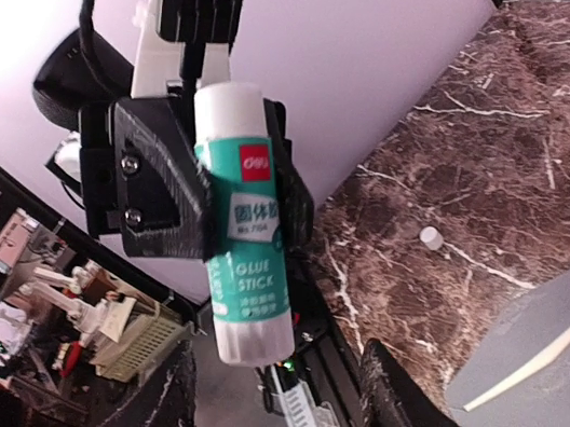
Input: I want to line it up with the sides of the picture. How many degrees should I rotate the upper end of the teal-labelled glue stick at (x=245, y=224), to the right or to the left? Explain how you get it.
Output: Ends: upper (x=235, y=82); lower (x=258, y=366)
Result: turn it 5° right
